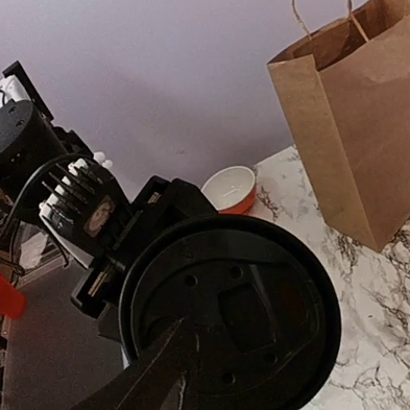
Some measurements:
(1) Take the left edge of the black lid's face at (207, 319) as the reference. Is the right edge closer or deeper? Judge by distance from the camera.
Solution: Closer
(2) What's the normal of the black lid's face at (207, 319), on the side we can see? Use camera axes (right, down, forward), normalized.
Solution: (-0.21, -0.30, -0.93)
